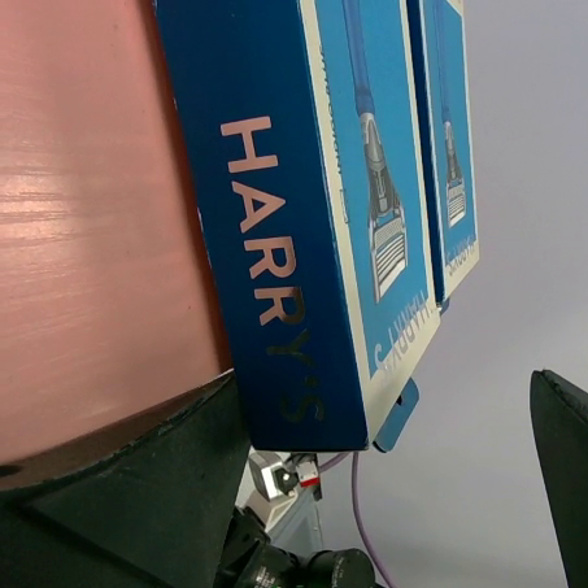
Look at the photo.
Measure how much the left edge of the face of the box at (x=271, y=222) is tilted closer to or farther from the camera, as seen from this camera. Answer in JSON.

{"direction": "farther", "degrees": 24}

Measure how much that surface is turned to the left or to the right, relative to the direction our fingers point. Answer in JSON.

{"direction": "left", "degrees": 9}

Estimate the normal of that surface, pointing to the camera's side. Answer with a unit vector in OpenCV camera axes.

x=-0.36, y=0.22, z=-0.91

